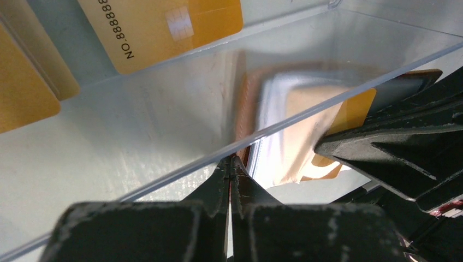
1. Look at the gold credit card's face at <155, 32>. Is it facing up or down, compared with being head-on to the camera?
down
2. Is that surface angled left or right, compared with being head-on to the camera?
right
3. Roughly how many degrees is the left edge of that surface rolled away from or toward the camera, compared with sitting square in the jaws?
toward the camera by 28 deg
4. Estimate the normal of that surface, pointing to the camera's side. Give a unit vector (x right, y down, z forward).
x=0.47, y=0.55, z=-0.69
